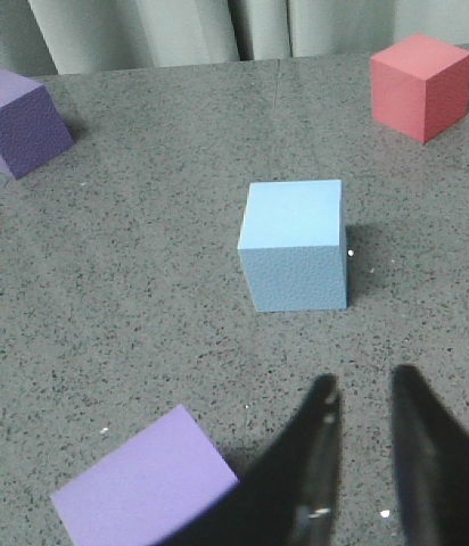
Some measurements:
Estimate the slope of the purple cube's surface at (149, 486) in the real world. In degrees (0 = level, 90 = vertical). 1°
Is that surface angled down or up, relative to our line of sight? Up
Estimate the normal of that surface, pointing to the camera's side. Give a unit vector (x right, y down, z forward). [-0.22, -0.67, -0.71]
